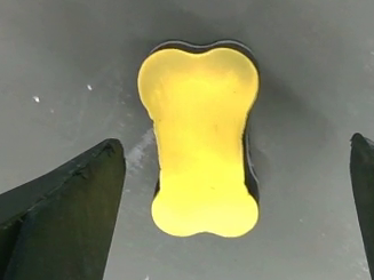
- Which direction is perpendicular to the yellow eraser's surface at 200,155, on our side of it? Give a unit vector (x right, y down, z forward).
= [-0.14, 0.46, -0.88]
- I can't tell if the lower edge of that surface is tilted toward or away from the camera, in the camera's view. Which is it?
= Away from the camera
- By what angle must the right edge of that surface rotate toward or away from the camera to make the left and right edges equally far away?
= Turn it away from the camera by 7 deg
